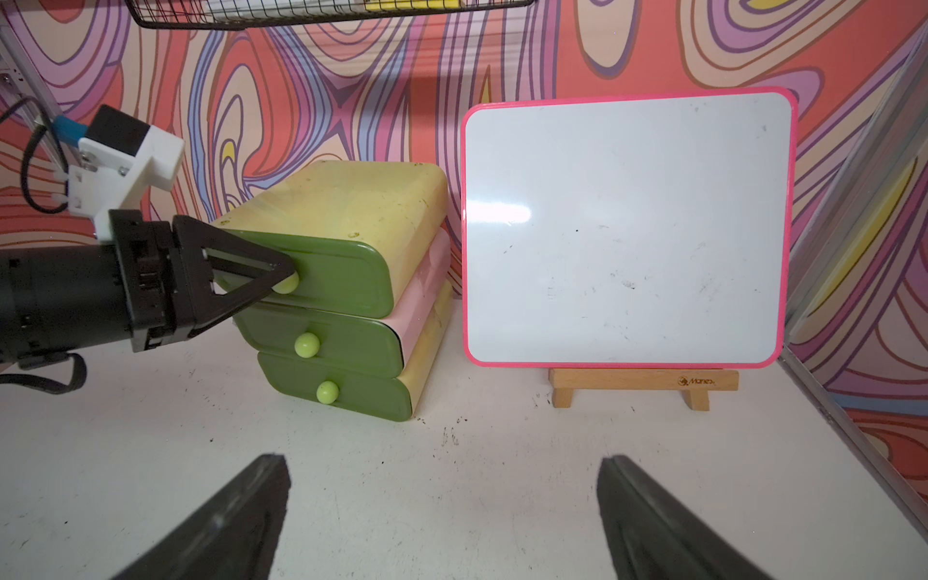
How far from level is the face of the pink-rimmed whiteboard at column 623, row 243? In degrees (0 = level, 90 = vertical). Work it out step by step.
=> Normal (right, down, forward): [-0.02, 0.09, -1.00]
Up: [-0.02, -0.82, -0.57]
Result: 60°
